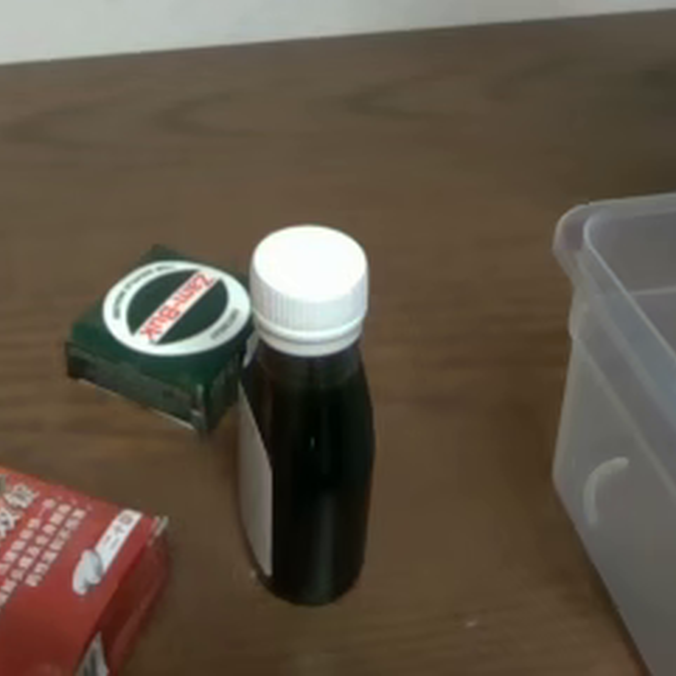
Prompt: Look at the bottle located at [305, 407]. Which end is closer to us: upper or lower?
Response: the upper end

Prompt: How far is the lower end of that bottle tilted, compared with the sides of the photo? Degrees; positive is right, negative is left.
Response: -1

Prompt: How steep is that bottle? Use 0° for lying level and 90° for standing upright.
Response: 82 deg

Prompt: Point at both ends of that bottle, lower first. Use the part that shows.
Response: [303, 603] and [307, 228]

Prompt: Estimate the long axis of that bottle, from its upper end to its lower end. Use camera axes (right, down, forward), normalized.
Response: [-0.03, 0.83, 0.55]

